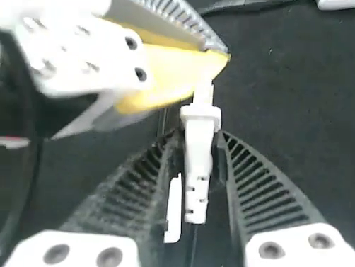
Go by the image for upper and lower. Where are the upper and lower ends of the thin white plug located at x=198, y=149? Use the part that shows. x=202, y=80 and x=194, y=223
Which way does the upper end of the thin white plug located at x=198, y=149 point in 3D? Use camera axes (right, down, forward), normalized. (0.07, -0.99, 0.11)
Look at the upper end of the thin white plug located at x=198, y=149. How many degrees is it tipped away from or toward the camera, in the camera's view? Away from the camera by 4 degrees
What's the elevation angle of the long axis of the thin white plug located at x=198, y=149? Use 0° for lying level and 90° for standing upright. 10 degrees
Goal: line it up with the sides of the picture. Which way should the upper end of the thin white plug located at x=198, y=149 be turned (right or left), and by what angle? Turn it left by 3 degrees
